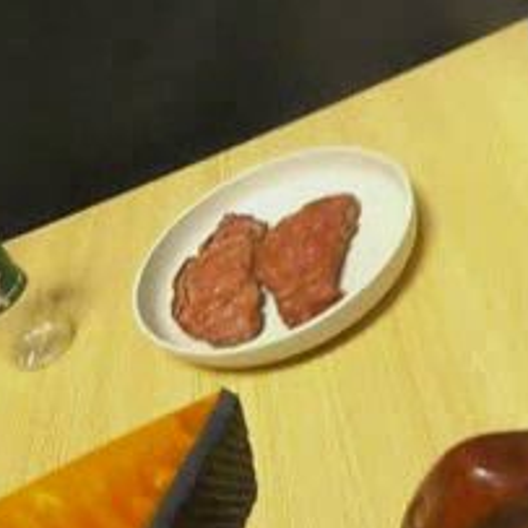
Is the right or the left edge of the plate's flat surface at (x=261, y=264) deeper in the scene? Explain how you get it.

Normal (right, down, forward): x=-0.48, y=-0.65, z=-0.59
Result: left

